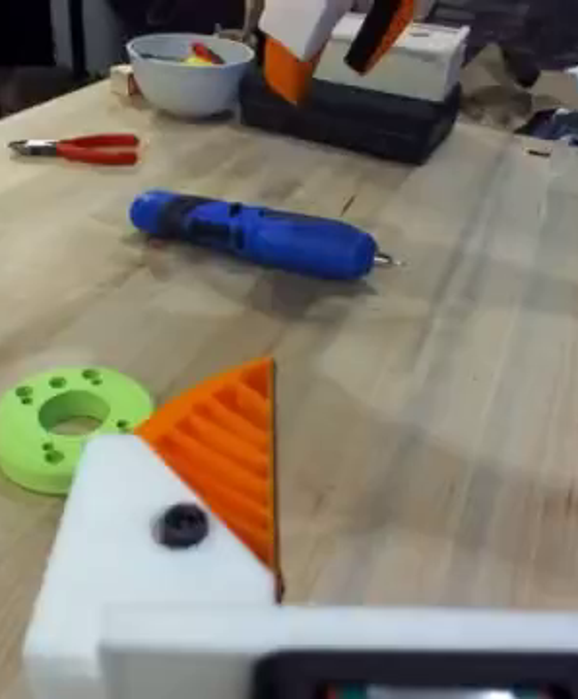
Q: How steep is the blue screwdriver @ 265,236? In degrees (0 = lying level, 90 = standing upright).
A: 1°
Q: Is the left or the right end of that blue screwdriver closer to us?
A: right
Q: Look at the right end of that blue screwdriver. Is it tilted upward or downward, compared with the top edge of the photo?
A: down
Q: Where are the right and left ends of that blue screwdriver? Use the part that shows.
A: 397,265 and 131,206
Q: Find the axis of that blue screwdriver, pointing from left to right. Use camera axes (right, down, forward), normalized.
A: [0.94, 0.25, -0.24]
